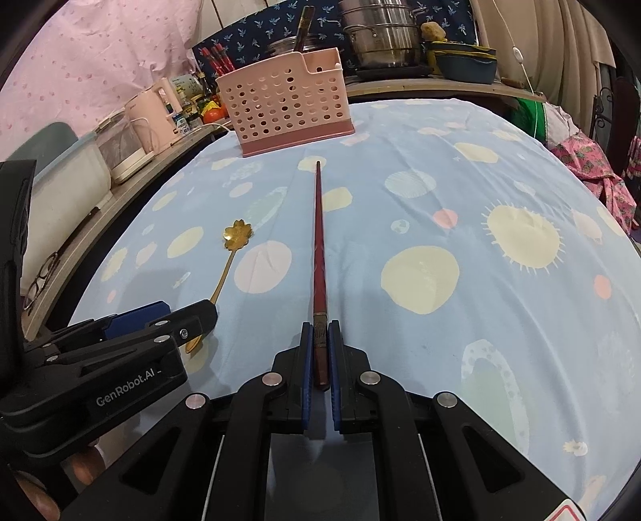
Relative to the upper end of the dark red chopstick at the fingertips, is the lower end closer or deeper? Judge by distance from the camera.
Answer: Closer
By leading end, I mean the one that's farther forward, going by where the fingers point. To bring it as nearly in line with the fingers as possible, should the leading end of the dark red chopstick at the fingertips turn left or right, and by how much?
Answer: Turn it right by 1°
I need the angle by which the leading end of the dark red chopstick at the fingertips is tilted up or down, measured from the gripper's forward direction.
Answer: Up by 31°
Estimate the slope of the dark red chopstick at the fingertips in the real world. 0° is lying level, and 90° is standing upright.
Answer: 2°
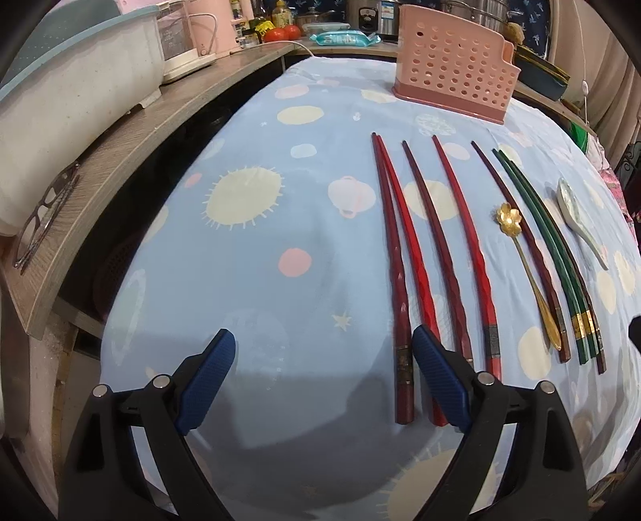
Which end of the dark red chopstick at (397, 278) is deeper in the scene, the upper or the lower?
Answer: The upper end
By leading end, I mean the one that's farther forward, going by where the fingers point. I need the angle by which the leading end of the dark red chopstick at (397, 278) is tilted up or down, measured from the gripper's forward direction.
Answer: Up by 44°
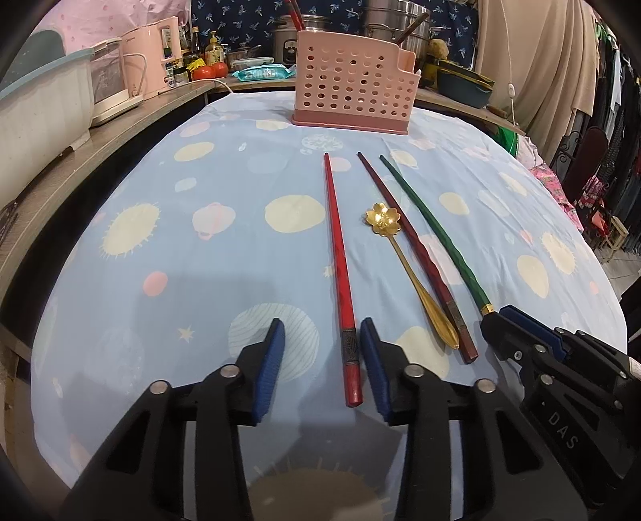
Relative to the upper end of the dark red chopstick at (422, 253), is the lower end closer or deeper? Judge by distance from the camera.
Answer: Closer
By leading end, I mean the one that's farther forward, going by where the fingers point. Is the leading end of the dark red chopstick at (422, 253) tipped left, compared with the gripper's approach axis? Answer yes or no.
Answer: Yes
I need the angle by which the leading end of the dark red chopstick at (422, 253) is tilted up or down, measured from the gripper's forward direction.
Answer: Up by 34°
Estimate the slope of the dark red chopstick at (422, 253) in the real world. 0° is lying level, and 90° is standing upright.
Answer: 1°
